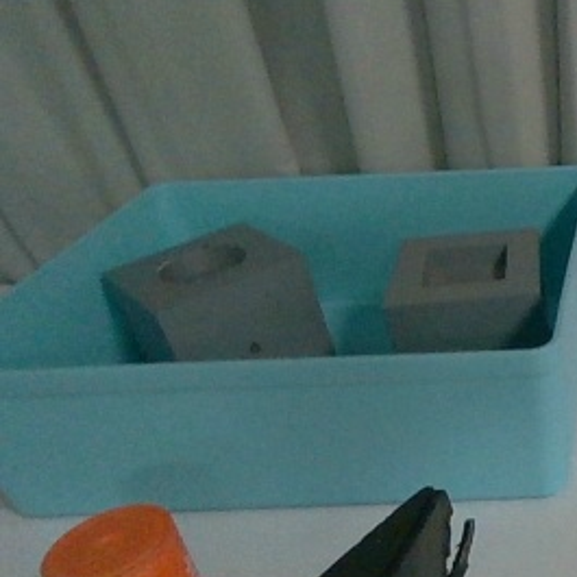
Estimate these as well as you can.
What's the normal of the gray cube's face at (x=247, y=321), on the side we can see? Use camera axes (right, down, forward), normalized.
(0.44, 0.30, -0.85)
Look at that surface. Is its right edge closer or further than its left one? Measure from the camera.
Further.
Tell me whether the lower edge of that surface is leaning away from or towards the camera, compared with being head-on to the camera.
Away.
